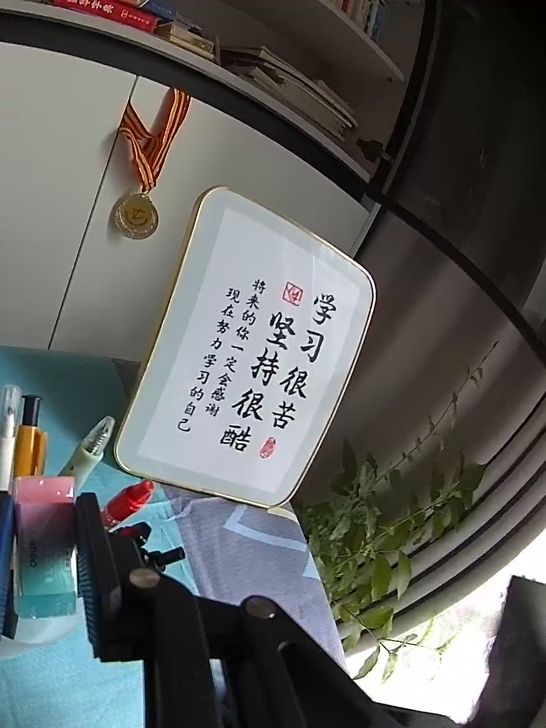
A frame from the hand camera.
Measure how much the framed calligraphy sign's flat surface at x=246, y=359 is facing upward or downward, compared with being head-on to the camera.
14° down
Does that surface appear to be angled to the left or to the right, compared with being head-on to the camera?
right
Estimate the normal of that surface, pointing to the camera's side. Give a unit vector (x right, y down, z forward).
x=0.49, y=0.23, z=-0.84
